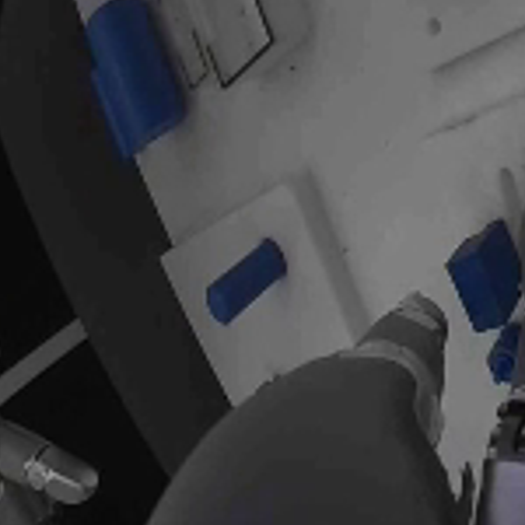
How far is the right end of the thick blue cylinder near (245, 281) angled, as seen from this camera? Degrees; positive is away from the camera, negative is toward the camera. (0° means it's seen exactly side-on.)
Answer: 31
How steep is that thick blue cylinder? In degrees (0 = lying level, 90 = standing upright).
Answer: 88 degrees.
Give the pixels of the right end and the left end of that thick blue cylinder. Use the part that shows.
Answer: (280, 251) and (211, 311)
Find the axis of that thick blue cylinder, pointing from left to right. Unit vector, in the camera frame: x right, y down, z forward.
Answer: [0.69, -0.46, 0.56]
